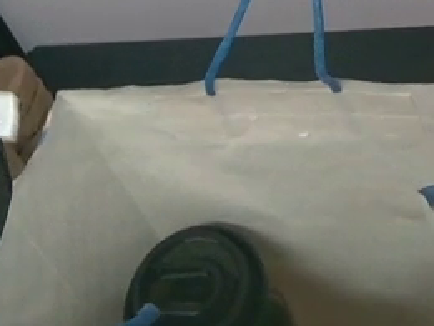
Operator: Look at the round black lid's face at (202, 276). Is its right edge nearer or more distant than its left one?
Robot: Nearer.
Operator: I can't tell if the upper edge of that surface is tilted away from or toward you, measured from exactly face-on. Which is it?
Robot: Away.
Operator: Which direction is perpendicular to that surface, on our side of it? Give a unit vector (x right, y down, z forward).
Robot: (-0.25, -0.64, -0.73)
